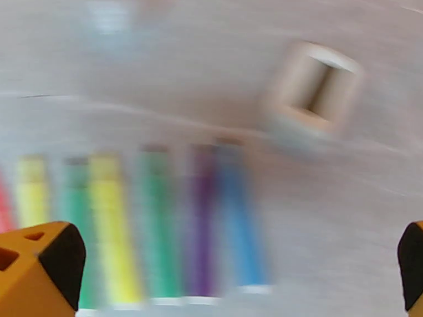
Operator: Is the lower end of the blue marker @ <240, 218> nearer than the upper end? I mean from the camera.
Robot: yes
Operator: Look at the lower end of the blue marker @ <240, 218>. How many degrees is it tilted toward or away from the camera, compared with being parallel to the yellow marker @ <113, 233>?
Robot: 1° toward
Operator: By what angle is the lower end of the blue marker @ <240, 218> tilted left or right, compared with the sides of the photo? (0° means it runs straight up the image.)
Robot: 10° right
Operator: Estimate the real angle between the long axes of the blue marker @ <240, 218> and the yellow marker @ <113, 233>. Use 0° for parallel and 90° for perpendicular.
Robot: 6°
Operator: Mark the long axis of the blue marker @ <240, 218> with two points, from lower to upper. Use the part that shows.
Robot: <254, 294> and <226, 139>
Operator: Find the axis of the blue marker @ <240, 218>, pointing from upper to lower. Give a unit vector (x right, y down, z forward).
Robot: (0.13, 0.91, -0.40)
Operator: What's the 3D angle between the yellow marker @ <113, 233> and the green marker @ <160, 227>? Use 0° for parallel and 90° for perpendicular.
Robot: 8°
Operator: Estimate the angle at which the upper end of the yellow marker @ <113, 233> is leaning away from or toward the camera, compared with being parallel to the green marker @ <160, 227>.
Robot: 0°
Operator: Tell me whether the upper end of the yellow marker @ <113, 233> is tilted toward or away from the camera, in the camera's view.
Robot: away
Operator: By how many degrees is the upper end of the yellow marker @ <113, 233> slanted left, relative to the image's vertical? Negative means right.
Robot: 10
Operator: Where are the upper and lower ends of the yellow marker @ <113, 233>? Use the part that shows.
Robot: <102, 155> and <128, 309>
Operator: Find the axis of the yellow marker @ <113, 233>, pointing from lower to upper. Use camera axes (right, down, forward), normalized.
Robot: (-0.23, -0.89, 0.39)
